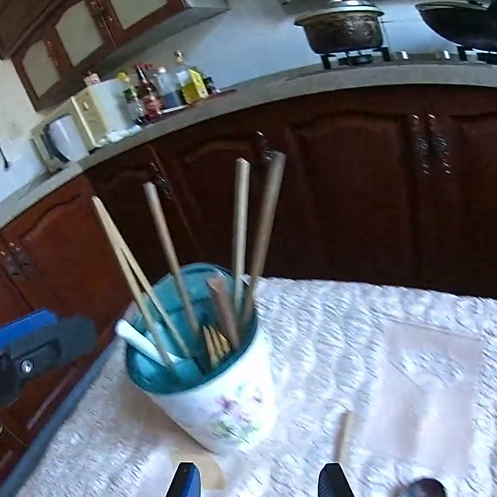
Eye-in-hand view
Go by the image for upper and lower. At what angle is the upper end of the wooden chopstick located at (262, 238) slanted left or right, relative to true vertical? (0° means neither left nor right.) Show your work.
Ends: upper (280, 152); lower (245, 325)
Axis, lower to upper (right, down, forward): x=0.15, y=-0.87, z=-0.46
Up: x=-0.30, y=-0.86, z=-0.41
Result: 26 deg right
